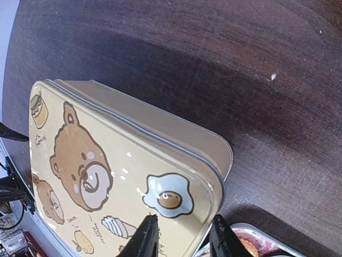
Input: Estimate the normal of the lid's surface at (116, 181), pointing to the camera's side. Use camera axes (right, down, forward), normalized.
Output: [-0.41, 0.19, -0.89]
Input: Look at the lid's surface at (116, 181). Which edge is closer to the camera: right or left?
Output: Right
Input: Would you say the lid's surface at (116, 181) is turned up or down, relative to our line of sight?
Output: Down
